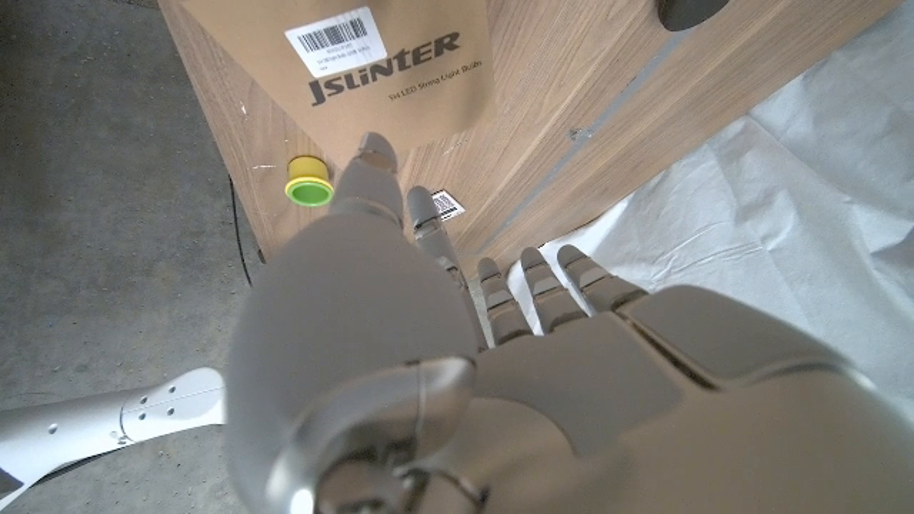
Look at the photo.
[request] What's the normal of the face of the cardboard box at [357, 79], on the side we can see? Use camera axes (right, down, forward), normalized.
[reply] (0.18, 0.93, -0.31)
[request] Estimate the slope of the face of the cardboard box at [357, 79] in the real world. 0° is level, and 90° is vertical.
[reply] 2 deg
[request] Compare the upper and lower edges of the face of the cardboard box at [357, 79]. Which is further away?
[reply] lower
